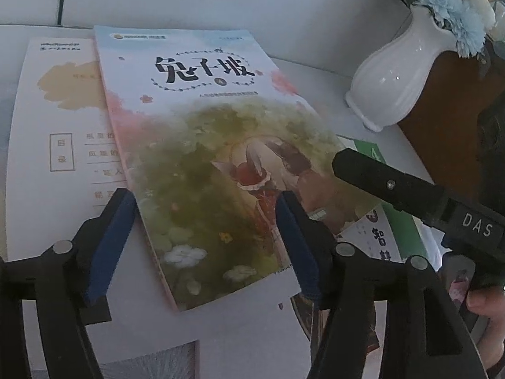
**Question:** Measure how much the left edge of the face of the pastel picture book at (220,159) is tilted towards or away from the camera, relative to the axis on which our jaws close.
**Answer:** Towards by 15°.

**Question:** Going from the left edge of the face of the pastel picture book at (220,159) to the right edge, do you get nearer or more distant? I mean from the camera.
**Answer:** More distant.

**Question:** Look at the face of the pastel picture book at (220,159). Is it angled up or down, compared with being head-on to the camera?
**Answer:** Up.

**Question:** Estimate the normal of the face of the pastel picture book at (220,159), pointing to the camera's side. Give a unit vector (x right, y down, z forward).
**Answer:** x=0.40, y=-0.50, z=-0.77

